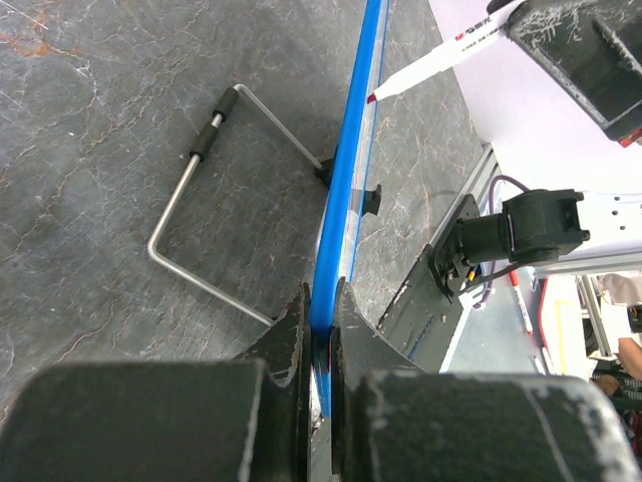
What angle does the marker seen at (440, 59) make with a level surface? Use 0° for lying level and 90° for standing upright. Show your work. Ends: right (527, 8); left (366, 101)
Axis, left to right (right, down, forward): (0.85, -0.40, -0.35)
Up: (0.73, -0.17, -0.66)
Result: 67°.
